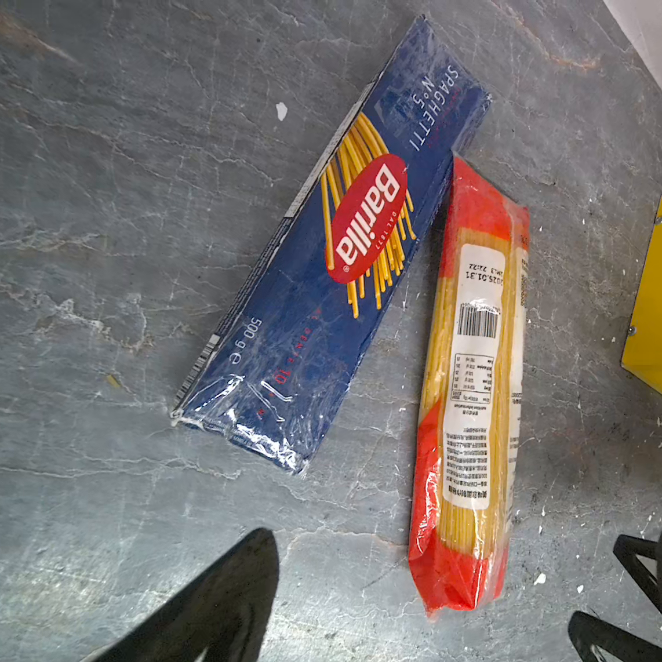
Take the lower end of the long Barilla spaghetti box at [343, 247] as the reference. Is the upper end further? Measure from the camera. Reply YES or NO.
YES

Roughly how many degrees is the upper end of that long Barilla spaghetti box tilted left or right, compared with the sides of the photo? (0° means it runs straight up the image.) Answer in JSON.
{"direction": "right", "degrees": 29}

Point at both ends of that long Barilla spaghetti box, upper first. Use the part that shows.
[455, 48] and [232, 446]

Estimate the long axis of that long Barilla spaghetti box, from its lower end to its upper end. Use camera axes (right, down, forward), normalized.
[0.47, -0.87, 0.15]

